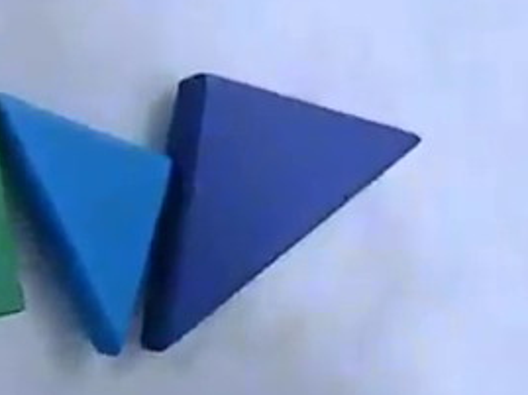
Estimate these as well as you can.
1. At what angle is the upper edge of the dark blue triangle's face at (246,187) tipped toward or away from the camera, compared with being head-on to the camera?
3 degrees away from the camera
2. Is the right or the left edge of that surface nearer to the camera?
the left edge
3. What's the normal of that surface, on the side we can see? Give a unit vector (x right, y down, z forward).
[0.59, -0.03, -0.81]
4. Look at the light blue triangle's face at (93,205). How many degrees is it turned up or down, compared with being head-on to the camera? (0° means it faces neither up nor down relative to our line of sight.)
3 degrees up
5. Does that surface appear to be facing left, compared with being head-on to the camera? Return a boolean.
false
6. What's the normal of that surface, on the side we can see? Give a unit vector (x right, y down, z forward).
[0.62, -0.05, -0.78]
